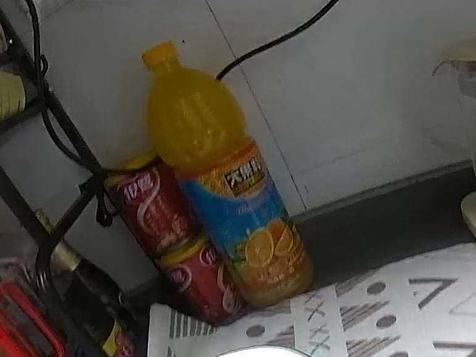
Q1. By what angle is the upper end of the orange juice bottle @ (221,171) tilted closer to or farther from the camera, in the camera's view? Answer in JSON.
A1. {"direction": "closer", "degrees": 10}

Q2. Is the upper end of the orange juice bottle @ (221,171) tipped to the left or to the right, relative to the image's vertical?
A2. left

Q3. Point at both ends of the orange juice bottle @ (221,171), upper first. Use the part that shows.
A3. (154,47) and (288,298)

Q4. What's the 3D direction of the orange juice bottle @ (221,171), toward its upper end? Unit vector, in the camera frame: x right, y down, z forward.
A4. x=-0.45, y=-0.87, z=-0.19

